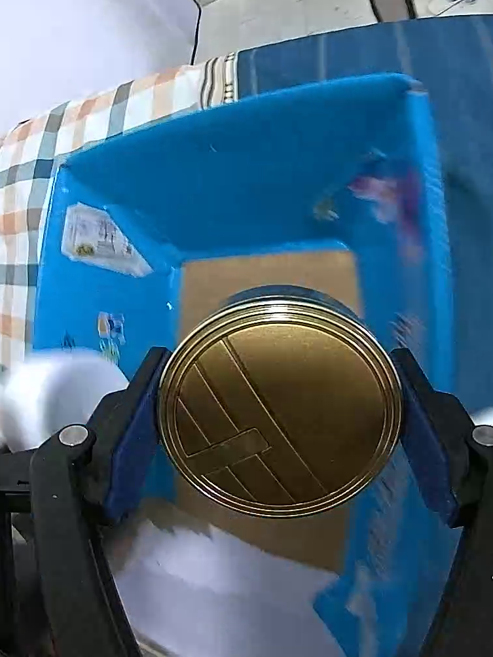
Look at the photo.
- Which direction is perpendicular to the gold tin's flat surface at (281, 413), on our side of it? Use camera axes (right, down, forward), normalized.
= [-0.10, 0.19, -0.98]
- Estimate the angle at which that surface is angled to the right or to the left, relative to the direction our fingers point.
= 2 deg left
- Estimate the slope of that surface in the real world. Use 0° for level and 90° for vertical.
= 27 deg
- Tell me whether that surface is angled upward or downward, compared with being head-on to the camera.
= down
